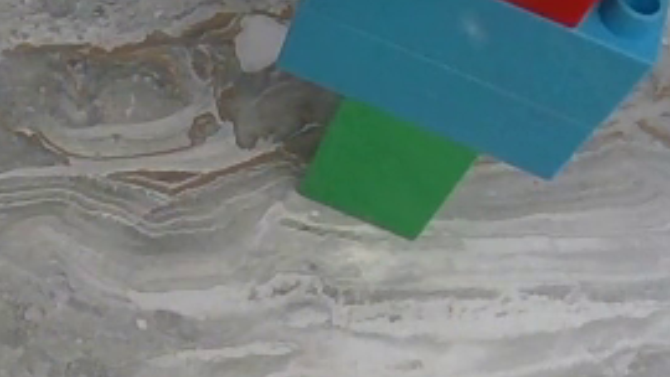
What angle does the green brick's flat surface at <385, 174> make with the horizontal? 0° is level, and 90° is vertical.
89°
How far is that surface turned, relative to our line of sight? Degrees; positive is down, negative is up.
49
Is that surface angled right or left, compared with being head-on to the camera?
left
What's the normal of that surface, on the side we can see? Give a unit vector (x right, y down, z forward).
x=-0.28, y=0.74, z=-0.61
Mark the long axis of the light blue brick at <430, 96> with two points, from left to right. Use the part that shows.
<288, 37> and <576, 158>
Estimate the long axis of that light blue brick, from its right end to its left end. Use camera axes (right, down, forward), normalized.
x=-0.92, y=-0.40, z=0.00
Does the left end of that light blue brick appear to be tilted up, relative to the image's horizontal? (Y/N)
Y
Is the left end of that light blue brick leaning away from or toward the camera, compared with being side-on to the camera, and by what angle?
3° toward
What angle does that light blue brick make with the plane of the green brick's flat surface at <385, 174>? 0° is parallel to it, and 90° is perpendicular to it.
2°
